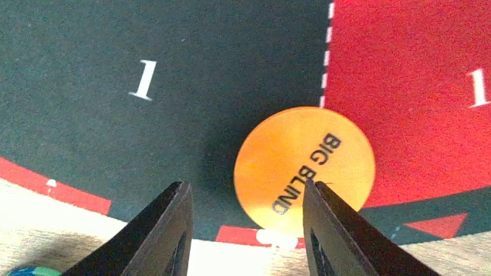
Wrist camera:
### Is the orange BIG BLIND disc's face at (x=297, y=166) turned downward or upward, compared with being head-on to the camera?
down

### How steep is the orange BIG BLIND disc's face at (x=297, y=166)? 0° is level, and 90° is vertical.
2 degrees

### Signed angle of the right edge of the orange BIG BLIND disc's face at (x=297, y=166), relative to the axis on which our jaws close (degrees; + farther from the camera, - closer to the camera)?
1

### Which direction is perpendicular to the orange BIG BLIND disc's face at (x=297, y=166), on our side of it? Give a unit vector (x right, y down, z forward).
(0.01, 0.33, -0.94)

